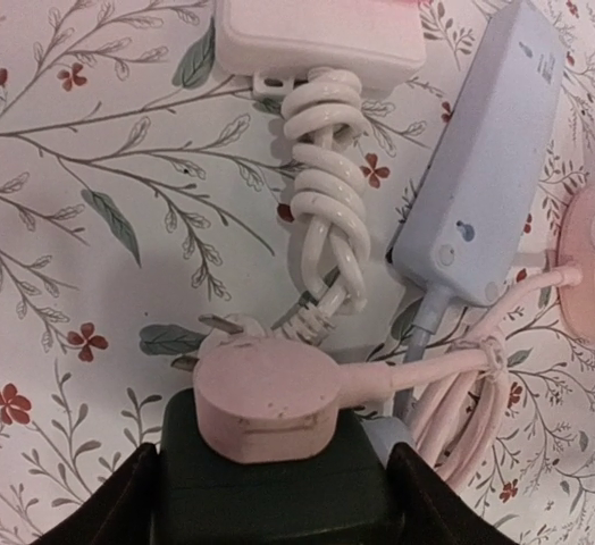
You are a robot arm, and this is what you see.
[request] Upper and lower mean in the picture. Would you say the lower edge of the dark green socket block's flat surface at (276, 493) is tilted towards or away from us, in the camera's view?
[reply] towards
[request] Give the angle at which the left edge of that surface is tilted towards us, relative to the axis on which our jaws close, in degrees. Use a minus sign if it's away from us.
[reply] 4
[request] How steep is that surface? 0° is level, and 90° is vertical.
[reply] 63 degrees
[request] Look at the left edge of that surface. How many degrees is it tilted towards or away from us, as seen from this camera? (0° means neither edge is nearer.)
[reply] towards by 5 degrees
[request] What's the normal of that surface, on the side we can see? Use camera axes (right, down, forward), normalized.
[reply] x=0.10, y=-0.86, z=-0.49
